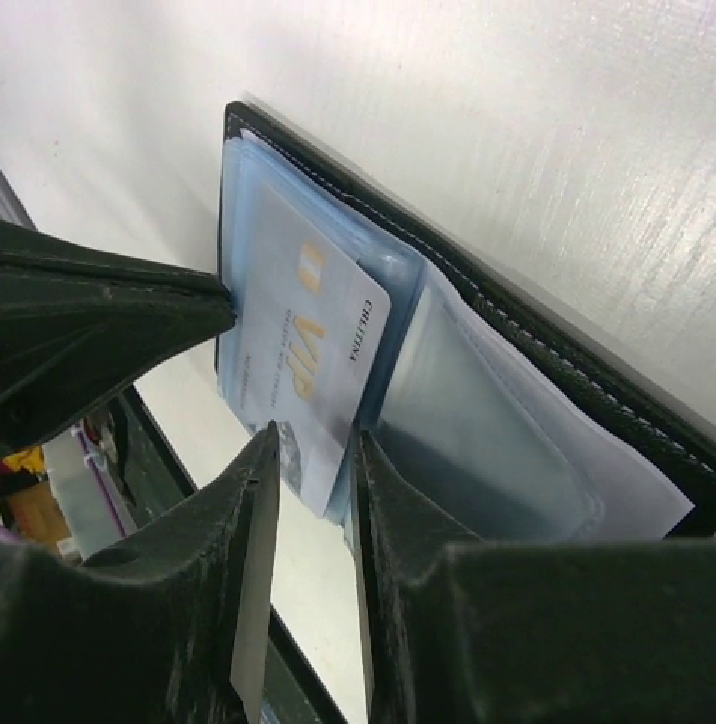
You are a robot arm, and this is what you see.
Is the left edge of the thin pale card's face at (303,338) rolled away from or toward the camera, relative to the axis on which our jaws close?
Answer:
Away.
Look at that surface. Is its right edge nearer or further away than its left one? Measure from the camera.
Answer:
Nearer.
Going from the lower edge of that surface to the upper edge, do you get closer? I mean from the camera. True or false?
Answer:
True.
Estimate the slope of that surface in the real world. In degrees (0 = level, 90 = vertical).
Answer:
1 degree.
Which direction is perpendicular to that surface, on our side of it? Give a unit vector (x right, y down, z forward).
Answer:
x=-0.77, y=0.27, z=-0.58
